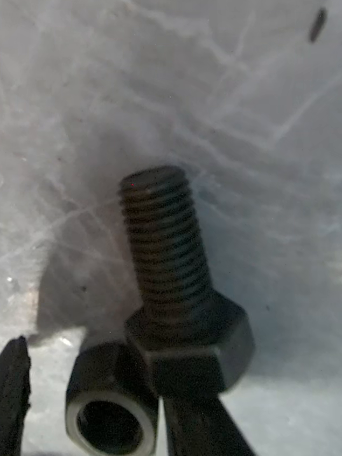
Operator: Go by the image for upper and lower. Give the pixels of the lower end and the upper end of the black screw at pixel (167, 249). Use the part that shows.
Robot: (188, 339) and (148, 169)
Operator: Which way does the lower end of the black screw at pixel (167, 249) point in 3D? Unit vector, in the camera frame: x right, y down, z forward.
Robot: x=0.22, y=0.94, z=0.26
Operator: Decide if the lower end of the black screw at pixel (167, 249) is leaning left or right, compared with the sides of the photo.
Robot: Right
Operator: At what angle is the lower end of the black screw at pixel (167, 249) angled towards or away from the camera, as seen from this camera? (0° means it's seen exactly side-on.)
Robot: 19 degrees away from the camera
